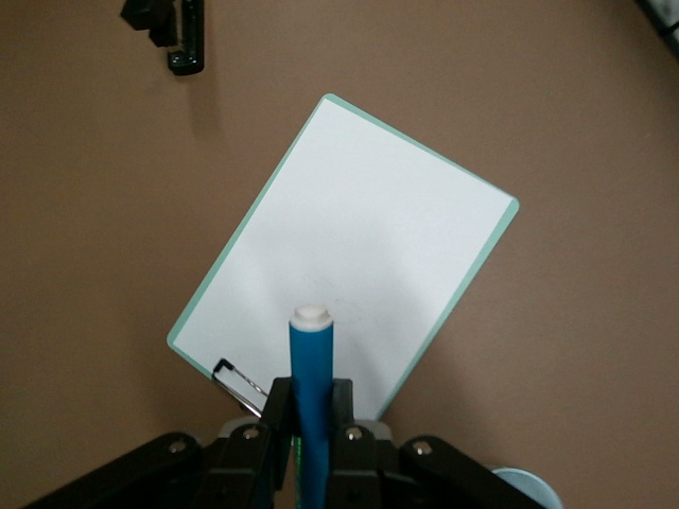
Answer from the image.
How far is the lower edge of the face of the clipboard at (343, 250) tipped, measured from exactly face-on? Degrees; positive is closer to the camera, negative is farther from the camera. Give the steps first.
Normal (right, down, forward): x=-0.19, y=-0.11, z=-0.98
Result: 7
